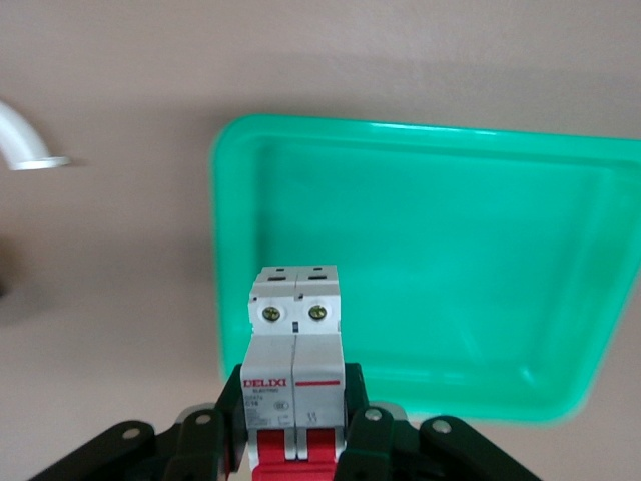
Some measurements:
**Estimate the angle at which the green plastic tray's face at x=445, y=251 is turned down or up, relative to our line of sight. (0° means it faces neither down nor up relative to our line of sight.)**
25 deg down

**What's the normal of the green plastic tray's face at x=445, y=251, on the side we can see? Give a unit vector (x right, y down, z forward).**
x=-0.05, y=0.39, z=-0.92

